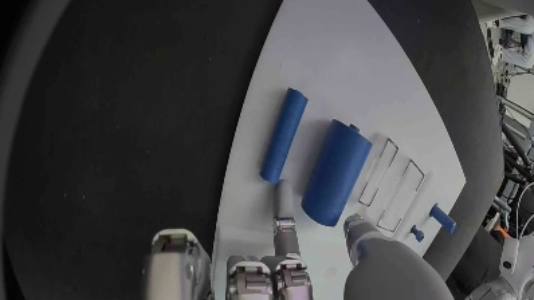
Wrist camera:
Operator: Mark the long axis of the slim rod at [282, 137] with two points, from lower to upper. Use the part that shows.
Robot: [266, 182] and [300, 92]
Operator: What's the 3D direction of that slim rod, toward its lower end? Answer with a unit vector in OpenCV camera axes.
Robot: (-0.38, 0.91, 0.17)
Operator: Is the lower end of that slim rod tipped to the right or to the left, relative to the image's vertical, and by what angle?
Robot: left by 20 degrees
